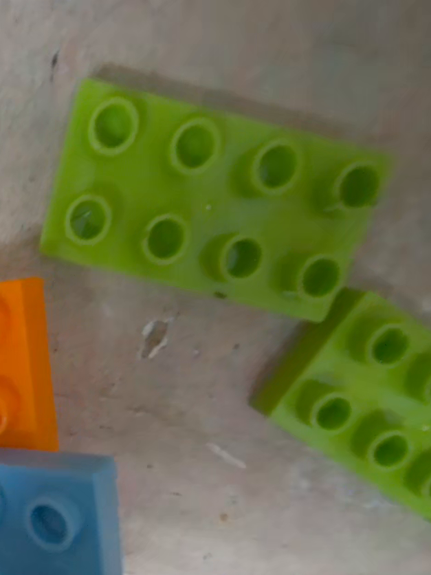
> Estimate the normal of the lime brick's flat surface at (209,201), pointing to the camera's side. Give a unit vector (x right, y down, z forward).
x=0.40, y=0.10, z=-0.91
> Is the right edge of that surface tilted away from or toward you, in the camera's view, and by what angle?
22 deg away from me
